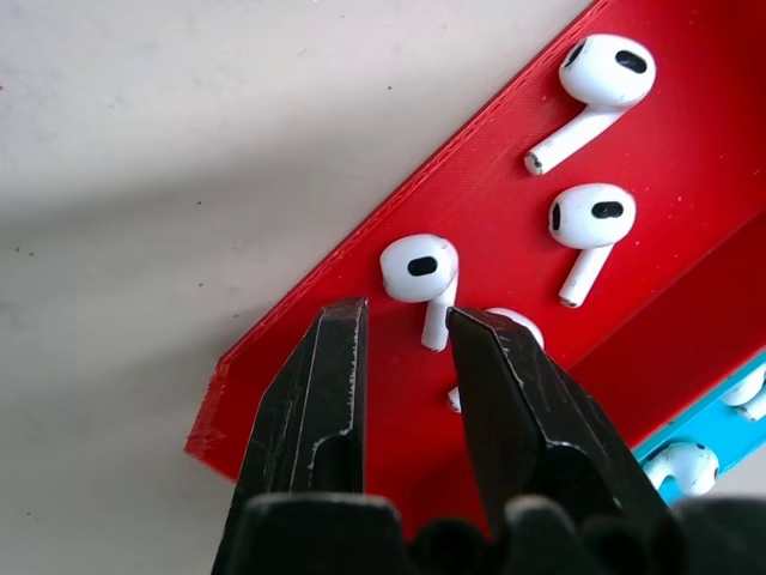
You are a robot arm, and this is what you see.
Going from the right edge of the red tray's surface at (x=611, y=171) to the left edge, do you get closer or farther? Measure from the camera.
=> Closer
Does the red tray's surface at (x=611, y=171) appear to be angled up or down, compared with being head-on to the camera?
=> Down
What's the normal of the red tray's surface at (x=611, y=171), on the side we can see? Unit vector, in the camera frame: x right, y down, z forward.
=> [0.17, 0.38, -0.91]
